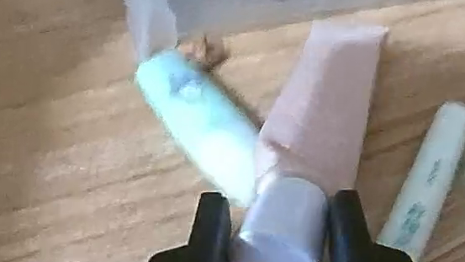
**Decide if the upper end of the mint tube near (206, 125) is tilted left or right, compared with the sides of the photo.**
Left

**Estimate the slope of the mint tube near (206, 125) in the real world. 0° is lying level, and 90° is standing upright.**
1°

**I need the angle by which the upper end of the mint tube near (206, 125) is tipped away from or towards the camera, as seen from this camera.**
Away by 32°

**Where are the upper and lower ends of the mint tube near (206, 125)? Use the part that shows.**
(156, 51) and (257, 198)

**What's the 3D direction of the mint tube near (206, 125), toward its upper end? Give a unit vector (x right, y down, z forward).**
x=-0.51, y=-0.71, z=0.48

